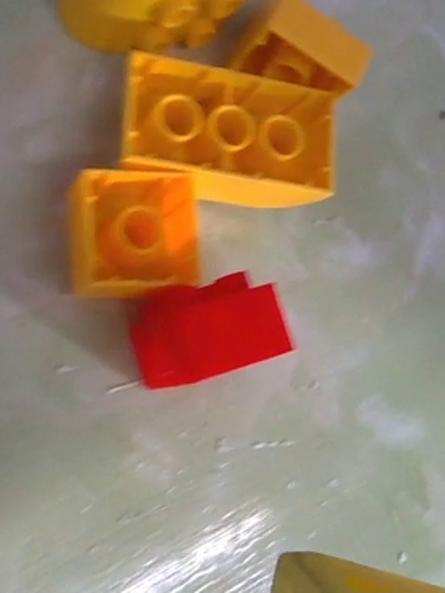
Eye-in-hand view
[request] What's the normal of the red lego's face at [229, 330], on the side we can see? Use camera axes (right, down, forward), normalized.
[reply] [0.41, -0.20, -0.89]
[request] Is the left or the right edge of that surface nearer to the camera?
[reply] the left edge
